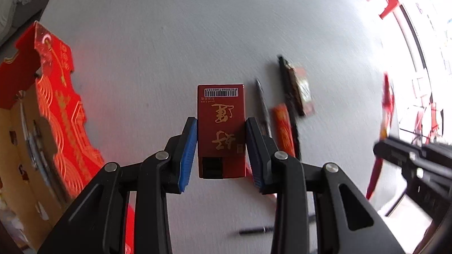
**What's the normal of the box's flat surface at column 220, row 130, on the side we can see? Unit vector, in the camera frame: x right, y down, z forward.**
x=0.02, y=0.01, z=-1.00

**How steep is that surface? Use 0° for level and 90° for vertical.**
6 degrees

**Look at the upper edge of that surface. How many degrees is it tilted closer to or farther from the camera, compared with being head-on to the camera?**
2 degrees closer

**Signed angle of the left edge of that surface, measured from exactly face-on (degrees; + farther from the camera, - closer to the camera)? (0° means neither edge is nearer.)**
0

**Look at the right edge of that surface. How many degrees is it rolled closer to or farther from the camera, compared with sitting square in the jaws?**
1 degree closer

